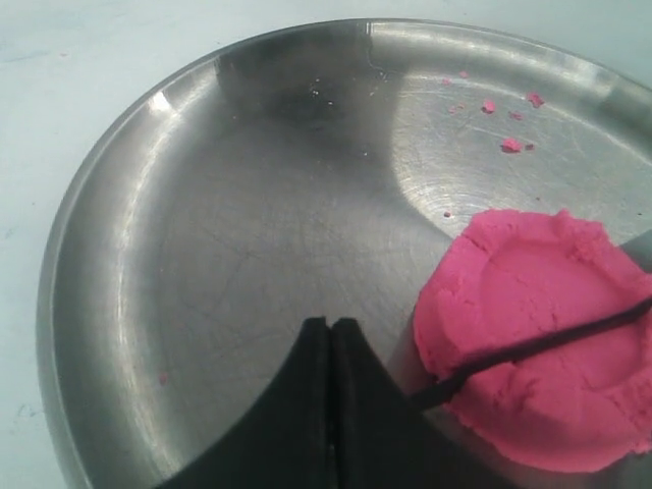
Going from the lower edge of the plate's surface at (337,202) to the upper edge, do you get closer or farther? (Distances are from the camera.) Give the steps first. Normal (right, down, forward): (0.12, -0.62, -0.77)
Result: farther
